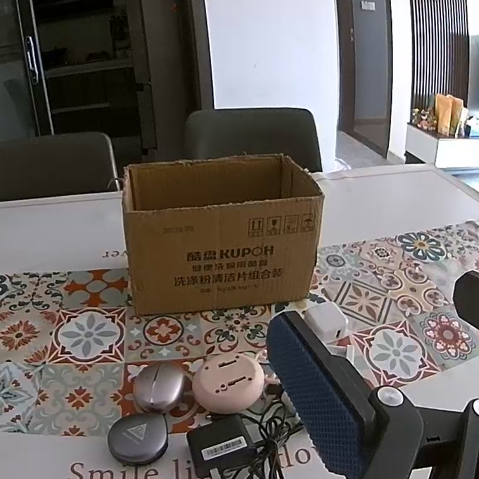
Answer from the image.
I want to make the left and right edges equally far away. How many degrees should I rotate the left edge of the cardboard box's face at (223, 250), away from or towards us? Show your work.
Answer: Normal (right, down, forward): [0.21, 0.53, -0.82]
Result: turn it away from us by 12°
